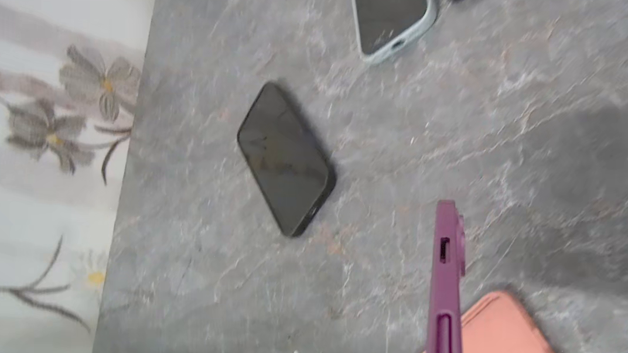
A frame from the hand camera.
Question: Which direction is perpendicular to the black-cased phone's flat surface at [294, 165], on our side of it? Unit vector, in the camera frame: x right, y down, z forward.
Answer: [-0.77, -0.20, -0.60]

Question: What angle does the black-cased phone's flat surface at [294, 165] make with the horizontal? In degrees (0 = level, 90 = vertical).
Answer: 2°

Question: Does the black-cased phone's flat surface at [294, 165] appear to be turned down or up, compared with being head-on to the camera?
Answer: up

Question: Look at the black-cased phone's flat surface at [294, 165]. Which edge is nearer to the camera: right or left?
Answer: the right edge

